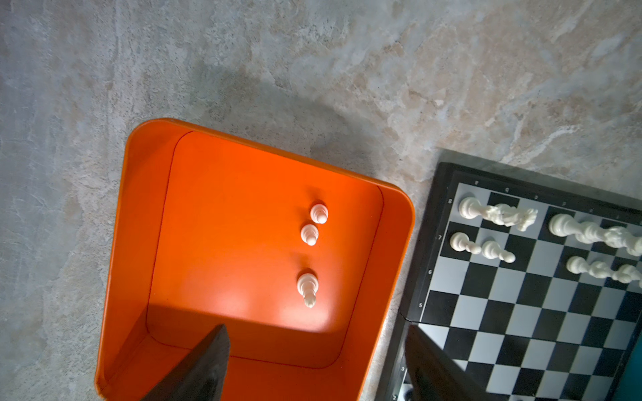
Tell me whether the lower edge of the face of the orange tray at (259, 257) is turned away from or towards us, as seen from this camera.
Away.
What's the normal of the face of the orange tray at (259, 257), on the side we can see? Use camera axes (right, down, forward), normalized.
(0.12, 0.14, -0.98)
